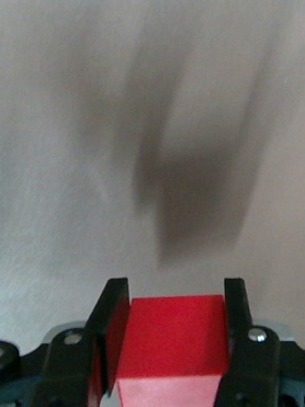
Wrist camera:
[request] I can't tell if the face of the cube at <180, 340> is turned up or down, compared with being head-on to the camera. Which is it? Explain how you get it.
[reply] Normal (right, down, forward): (-0.09, -0.83, -0.55)
Result: up
